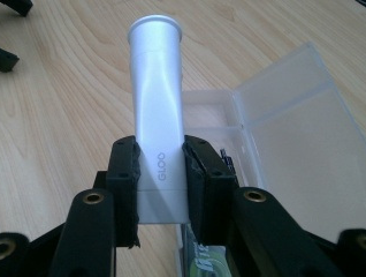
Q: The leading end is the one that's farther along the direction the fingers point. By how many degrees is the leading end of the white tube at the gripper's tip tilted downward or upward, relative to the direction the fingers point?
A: 56 degrees up.
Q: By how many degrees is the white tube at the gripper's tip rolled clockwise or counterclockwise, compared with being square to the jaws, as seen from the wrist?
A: 2 degrees CCW.
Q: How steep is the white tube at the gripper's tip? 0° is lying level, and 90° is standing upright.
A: 13 degrees.
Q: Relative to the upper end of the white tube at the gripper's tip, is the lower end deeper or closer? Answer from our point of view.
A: Closer.
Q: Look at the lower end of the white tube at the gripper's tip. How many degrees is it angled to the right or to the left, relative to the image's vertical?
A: 3 degrees right.
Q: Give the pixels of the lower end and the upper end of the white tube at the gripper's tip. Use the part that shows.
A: <165, 222> and <154, 15>
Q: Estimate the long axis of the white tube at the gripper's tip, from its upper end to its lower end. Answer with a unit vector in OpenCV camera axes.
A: (0.07, 0.96, -0.27)
